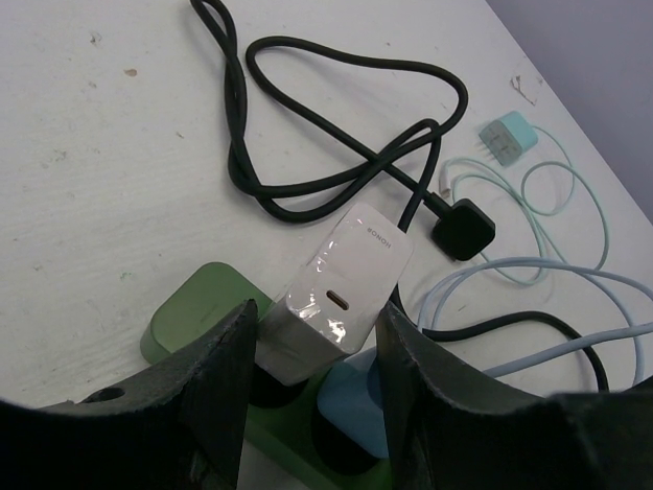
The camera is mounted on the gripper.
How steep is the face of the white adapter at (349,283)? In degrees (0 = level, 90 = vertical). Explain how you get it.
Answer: Normal (right, down, forward): (0.37, -0.46, -0.81)
Up: (0.45, -0.43, -0.78)
Result: 6 deg
